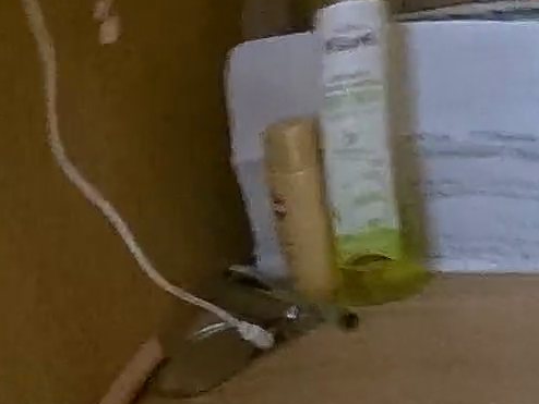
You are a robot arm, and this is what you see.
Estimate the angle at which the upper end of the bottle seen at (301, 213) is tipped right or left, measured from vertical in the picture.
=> left by 10°
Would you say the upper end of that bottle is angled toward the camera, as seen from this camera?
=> yes
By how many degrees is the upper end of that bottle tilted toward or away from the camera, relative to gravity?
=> away from the camera by 2°
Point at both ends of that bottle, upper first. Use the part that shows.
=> (287, 119) and (320, 307)
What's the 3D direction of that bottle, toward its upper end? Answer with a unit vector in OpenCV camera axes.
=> x=-0.26, y=-0.95, z=-0.19
